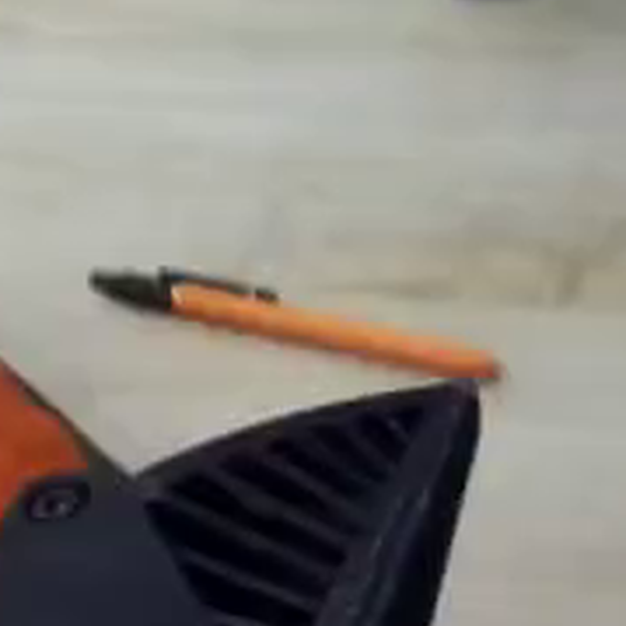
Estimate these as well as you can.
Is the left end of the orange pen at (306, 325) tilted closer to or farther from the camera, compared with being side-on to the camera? Farther.
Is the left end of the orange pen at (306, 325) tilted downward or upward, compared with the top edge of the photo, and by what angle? 13° up.
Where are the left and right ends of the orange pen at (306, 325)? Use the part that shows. (92, 274) and (501, 371)
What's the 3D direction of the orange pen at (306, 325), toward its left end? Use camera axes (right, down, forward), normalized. x=-0.86, y=-0.22, z=0.45
